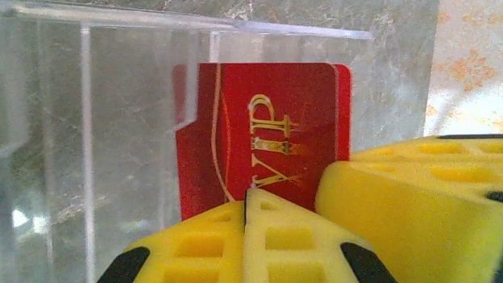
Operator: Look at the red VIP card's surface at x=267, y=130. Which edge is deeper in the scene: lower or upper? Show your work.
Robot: Normal (right, down, forward): x=-0.49, y=0.22, z=-0.84
Result: Lower
